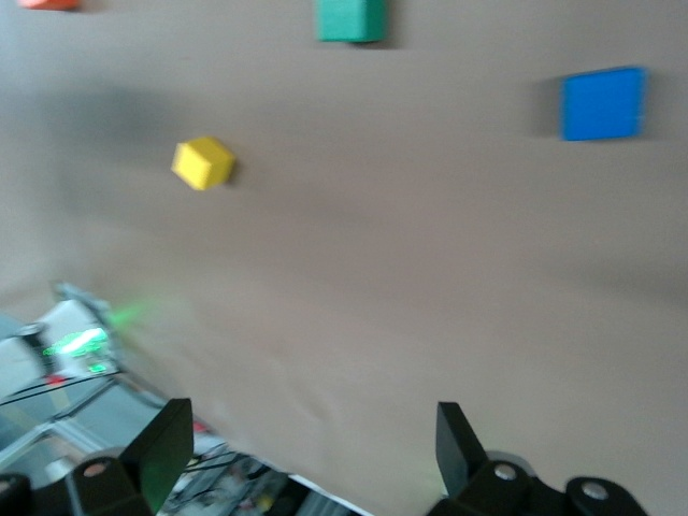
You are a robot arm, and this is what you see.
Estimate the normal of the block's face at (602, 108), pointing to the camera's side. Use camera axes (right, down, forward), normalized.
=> x=-0.47, y=0.43, z=-0.77
